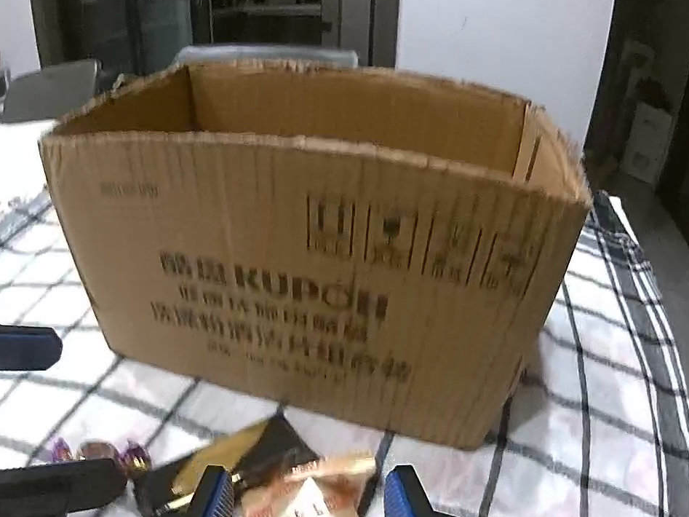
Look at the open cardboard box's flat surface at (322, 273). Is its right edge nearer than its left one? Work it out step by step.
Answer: Normal (right, down, forward): x=-0.26, y=0.56, z=-0.79
Result: Yes
